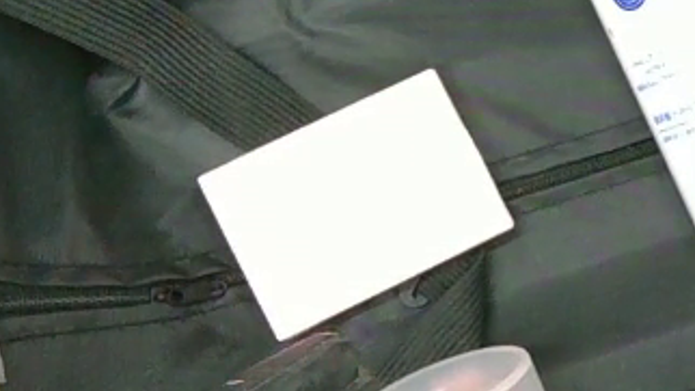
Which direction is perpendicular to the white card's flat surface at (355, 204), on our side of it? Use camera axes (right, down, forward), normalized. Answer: (-0.18, -0.08, -0.98)
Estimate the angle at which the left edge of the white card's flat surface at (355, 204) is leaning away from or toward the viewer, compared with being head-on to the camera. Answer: 10° away.
